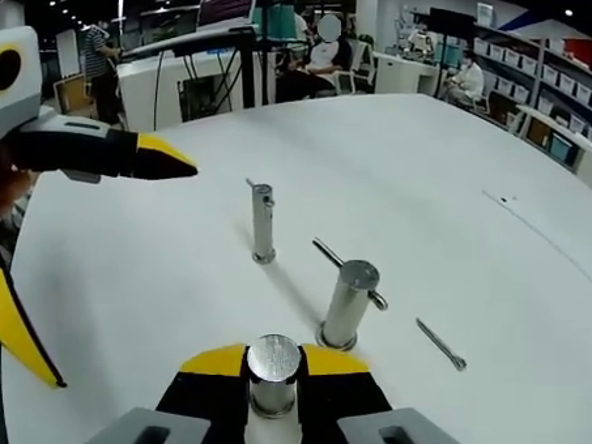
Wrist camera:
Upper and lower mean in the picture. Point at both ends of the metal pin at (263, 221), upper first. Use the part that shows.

(262, 179) and (263, 263)

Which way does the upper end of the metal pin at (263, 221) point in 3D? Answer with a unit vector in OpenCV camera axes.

(0.07, -0.79, -0.61)

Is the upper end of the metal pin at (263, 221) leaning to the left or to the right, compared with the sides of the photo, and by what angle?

0°

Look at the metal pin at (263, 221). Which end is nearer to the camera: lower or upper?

upper

